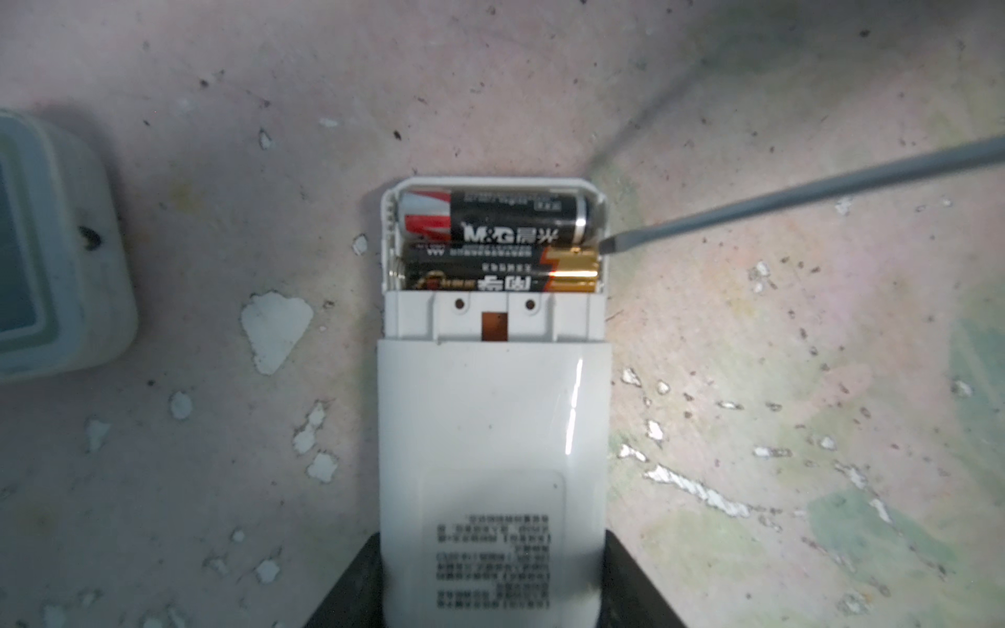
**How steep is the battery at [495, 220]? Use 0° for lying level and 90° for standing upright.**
0 degrees

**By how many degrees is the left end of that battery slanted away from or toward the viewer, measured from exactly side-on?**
2 degrees toward

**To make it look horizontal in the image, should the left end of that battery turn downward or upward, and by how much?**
turn it 3 degrees down

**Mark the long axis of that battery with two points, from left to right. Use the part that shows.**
[398, 215] and [593, 225]

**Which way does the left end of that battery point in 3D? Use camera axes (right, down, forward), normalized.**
x=-1.00, y=-0.04, z=-0.07

